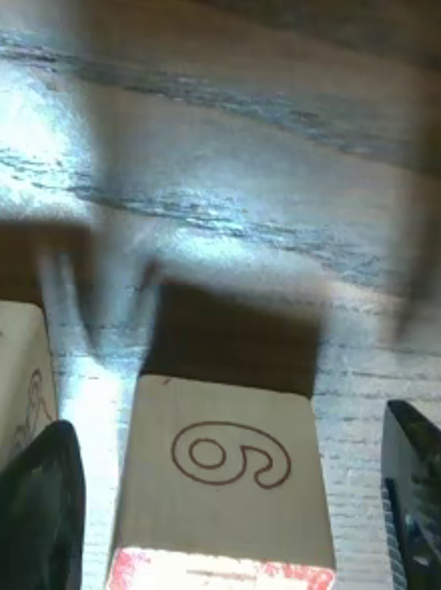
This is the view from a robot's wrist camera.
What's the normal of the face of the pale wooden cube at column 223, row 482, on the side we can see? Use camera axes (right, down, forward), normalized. [0.16, -0.79, -0.59]
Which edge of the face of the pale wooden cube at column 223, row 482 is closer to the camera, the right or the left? left
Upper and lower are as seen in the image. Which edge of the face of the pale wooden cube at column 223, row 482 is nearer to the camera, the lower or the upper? lower
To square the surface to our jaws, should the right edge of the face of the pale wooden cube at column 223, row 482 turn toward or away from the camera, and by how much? turn it 8 deg toward the camera
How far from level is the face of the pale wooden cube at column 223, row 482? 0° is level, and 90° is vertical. 88 deg
